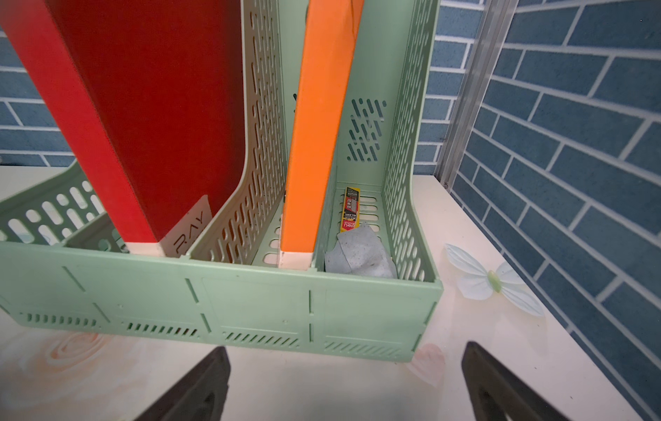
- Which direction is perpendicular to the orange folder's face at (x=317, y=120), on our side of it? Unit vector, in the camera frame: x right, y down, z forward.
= x=-0.04, y=0.53, z=-0.85
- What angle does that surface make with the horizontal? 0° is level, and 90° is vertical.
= 87°.
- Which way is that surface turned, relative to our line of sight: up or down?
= Down.
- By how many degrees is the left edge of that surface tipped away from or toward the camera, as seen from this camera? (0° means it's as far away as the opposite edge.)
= 5° away.
